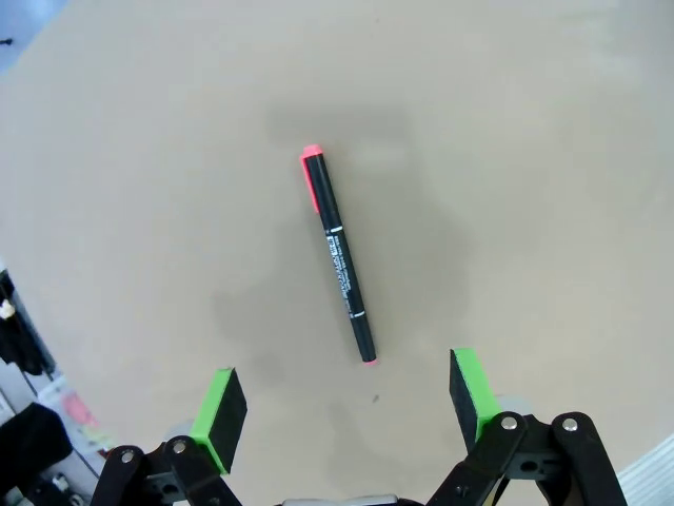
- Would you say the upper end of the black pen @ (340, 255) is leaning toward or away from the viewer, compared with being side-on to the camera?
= Toward
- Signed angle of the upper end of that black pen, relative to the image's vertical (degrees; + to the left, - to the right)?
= 16
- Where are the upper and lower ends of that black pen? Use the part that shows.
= (309, 146) and (372, 364)
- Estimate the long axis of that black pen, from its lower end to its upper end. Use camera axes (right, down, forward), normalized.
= x=-0.28, y=-0.95, z=-0.17
